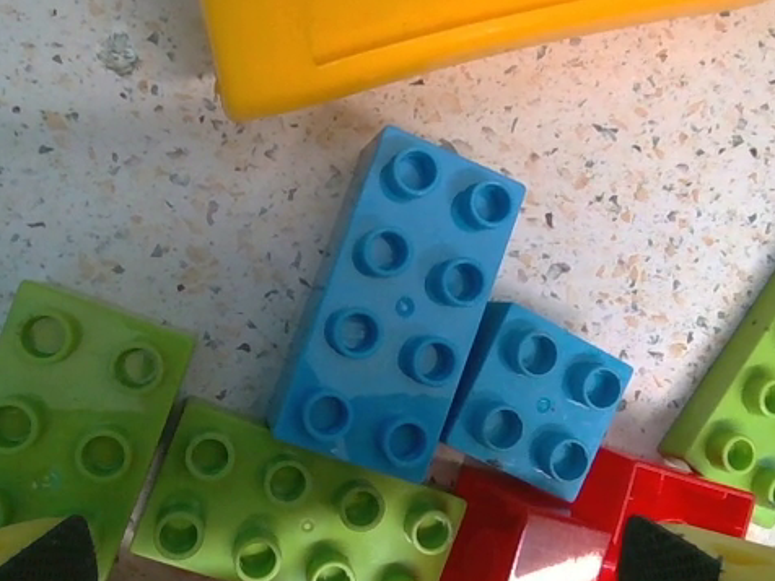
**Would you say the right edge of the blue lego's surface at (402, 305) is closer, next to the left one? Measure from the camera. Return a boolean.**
False

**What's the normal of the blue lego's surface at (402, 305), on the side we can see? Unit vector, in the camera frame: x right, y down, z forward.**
[0.26, -0.04, -0.97]

